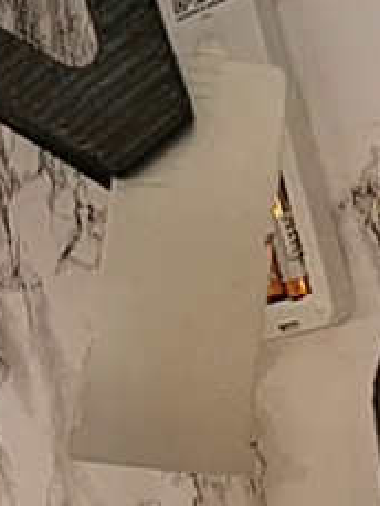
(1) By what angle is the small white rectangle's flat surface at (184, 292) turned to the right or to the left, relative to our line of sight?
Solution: 0 degrees.
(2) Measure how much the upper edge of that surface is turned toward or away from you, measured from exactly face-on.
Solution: Toward by 6 degrees.
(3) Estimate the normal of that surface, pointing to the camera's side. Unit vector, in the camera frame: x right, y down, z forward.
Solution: (0.01, 0.05, -1.00)
